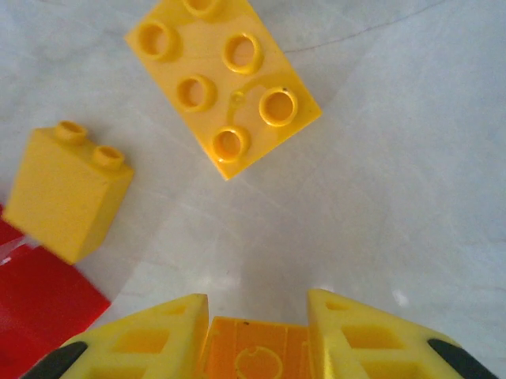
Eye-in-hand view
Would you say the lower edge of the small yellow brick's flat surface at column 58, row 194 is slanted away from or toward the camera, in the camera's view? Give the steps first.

Normal (right, down, forward): [-0.16, 0.25, -0.96]
Result: Away.

